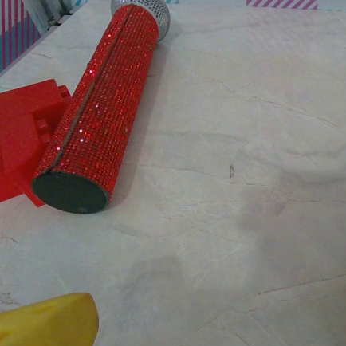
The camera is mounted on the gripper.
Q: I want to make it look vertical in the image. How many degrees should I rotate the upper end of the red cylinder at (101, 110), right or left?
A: turn it 20° left
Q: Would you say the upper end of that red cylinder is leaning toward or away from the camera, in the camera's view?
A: away
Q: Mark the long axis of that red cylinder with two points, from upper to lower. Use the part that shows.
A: (139, 5) and (65, 211)
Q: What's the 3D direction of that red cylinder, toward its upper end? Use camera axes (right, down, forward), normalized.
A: x=0.10, y=-0.77, z=0.63
